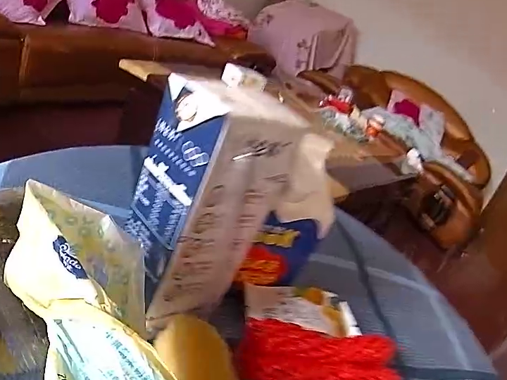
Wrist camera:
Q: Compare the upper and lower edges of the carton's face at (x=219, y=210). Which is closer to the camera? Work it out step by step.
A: Normal (right, down, forward): [0.63, 0.56, -0.54]
Result: Upper
